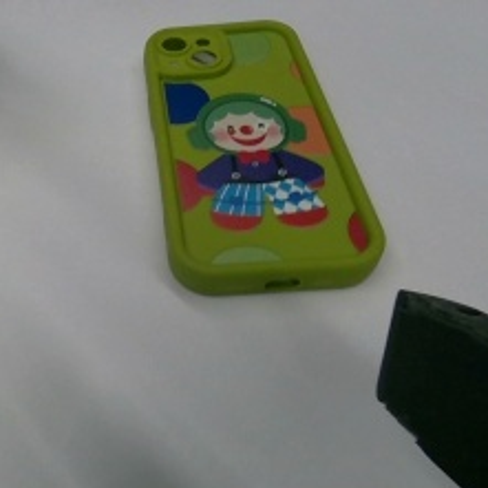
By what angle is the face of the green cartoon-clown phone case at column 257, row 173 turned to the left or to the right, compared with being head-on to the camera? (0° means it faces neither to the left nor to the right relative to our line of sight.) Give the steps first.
Normal (right, down, forward): [0.16, -0.57, -0.81]
Result: right by 13°

